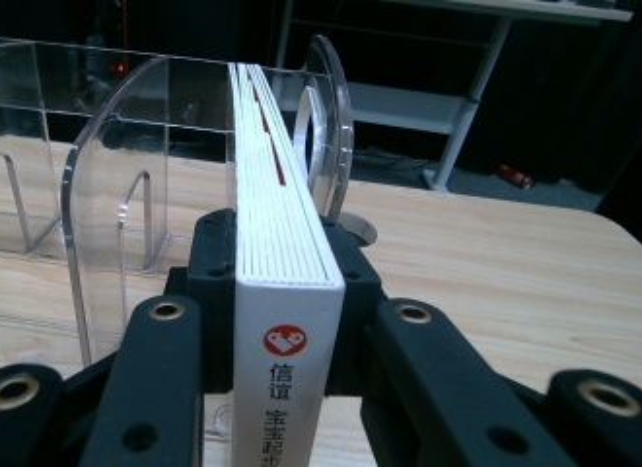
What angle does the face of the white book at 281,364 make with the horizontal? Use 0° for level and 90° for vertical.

80°.

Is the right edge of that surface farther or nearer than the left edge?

Farther.

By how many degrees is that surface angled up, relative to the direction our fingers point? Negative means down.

-8

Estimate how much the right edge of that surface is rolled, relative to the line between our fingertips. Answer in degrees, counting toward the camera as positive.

-2

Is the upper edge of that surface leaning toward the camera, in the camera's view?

Yes.

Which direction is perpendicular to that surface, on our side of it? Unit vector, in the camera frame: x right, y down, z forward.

x=0.22, y=0.42, z=-0.88

